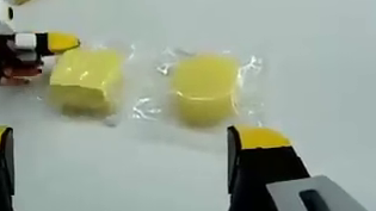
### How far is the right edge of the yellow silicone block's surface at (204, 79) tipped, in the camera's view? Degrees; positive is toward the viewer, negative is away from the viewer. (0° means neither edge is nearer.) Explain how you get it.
Normal (right, down, forward): x=-0.19, y=-0.54, z=-0.82
Result: 12

